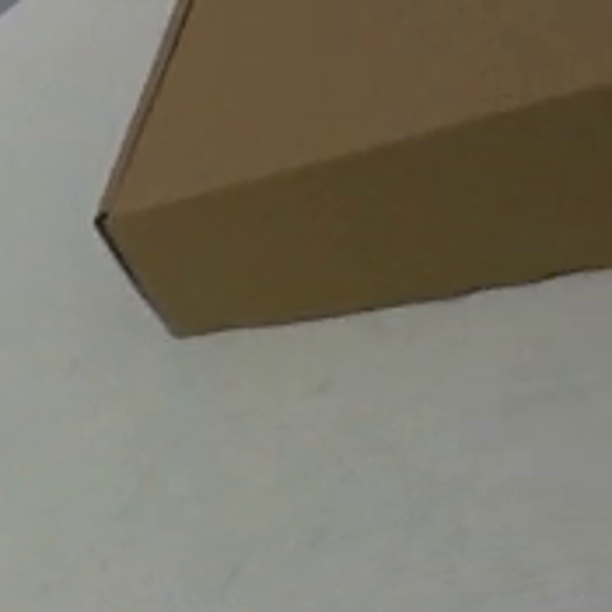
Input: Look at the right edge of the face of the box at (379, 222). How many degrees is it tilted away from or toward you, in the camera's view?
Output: toward me by 14 degrees
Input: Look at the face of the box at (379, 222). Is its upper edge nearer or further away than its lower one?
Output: nearer
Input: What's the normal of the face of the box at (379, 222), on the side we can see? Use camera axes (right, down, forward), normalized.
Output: [-0.23, 0.64, -0.74]
